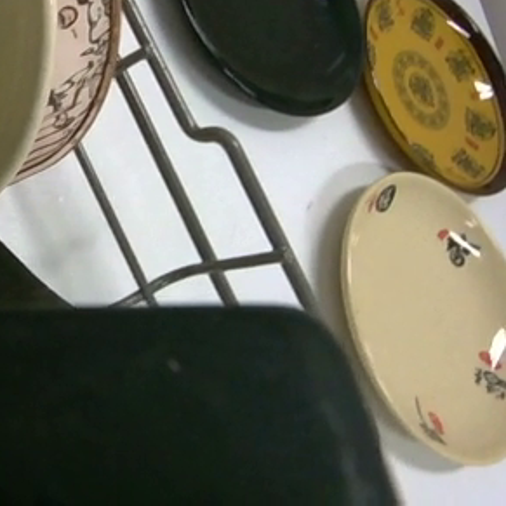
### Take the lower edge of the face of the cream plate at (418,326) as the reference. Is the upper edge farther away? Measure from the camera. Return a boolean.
True

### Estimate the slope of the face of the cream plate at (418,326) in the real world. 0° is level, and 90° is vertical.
1 degree.

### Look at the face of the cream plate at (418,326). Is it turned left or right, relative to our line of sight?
Right.

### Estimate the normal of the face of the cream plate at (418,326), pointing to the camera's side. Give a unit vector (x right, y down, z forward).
[0.74, -0.16, -0.65]

